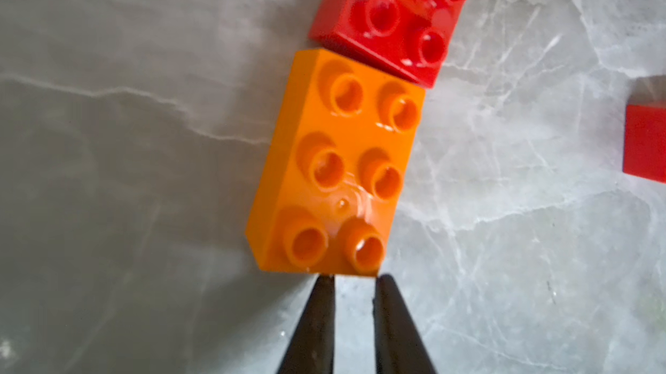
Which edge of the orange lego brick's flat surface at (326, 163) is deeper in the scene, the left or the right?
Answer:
the right edge
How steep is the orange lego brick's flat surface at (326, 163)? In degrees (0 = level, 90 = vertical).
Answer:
4°
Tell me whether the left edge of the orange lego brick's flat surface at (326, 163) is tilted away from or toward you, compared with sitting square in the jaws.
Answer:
toward me
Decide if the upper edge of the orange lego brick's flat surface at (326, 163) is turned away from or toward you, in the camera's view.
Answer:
toward me
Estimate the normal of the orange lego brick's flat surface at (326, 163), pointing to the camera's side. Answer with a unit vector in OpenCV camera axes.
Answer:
x=0.35, y=0.26, z=-0.90
